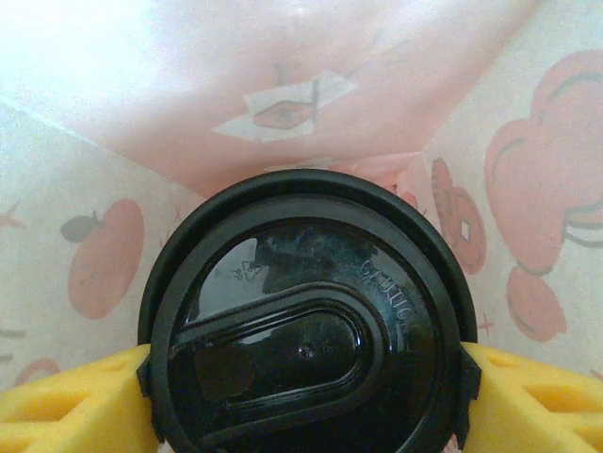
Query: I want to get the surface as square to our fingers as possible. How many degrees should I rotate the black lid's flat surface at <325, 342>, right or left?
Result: turn it 2° left
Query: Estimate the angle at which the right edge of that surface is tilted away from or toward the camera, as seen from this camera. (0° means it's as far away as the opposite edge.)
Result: 4° away
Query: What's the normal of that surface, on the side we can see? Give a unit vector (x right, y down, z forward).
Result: (0.01, -0.05, -1.00)
